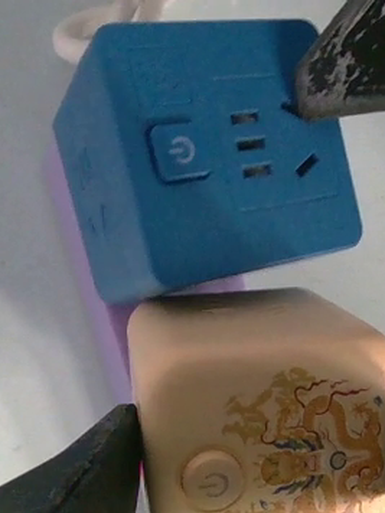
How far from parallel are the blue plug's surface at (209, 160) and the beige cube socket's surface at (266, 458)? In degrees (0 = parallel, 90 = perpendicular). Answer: 8°
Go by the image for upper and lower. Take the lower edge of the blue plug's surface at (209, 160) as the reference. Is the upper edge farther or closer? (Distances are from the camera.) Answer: farther
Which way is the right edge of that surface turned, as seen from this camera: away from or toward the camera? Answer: away from the camera
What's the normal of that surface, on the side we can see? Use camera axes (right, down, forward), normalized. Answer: x=0.23, y=-0.15, z=-0.96
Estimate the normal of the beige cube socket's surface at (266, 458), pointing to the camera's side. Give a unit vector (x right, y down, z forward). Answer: x=0.11, y=-0.09, z=-0.99
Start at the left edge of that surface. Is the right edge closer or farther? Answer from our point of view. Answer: farther
